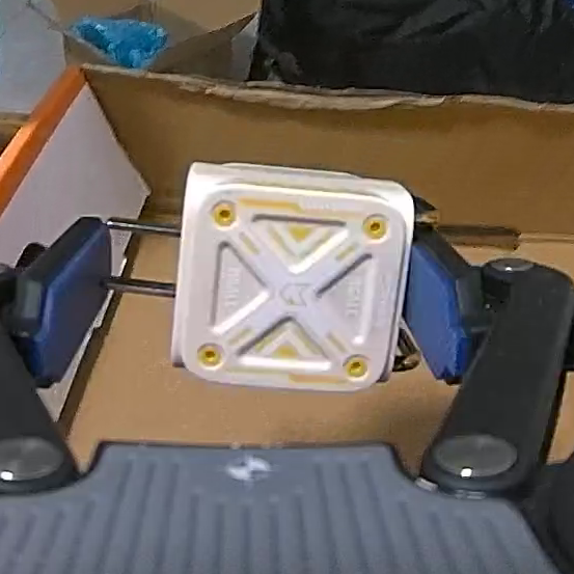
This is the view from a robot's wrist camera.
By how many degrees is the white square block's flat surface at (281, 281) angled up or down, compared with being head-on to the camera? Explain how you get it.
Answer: Normal (right, down, forward): x=-0.02, y=0.34, z=-0.94
Result: Down by 19°
